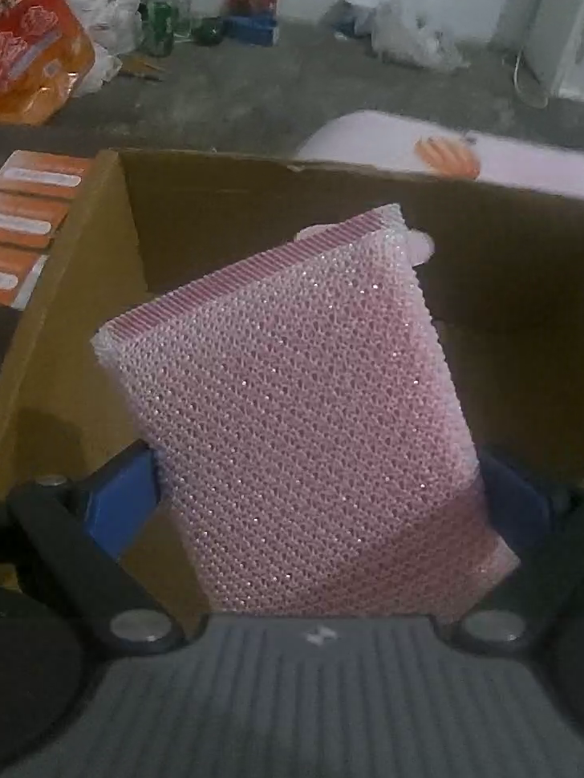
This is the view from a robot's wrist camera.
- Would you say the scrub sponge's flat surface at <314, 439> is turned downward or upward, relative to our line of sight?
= Downward
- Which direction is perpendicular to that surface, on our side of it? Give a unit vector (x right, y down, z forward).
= (-0.02, 0.09, -1.00)
